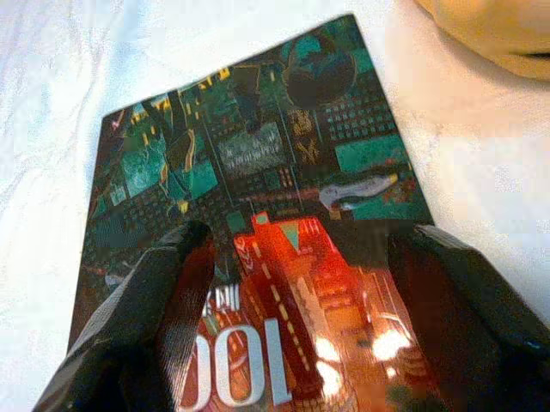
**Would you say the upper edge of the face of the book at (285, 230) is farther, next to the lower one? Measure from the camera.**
Yep.

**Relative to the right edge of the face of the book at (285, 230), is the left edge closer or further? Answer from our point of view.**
Further.

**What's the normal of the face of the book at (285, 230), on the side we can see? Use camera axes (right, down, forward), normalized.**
[-0.36, -0.37, -0.86]

